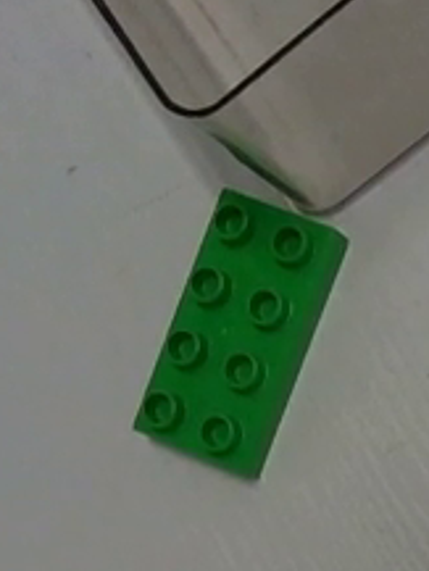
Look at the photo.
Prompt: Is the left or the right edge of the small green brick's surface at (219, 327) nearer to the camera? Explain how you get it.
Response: Normal (right, down, forward): x=-0.42, y=-0.22, z=-0.88
Result: Right

